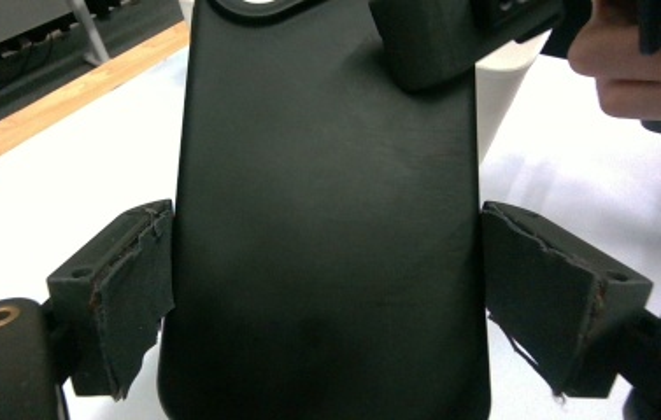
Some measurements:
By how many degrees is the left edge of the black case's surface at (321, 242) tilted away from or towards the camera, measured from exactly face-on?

2° away from the camera

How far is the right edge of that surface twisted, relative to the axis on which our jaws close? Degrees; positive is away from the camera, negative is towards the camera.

-7

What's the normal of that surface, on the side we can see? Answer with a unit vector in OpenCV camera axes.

x=-0.02, y=-0.11, z=-0.99

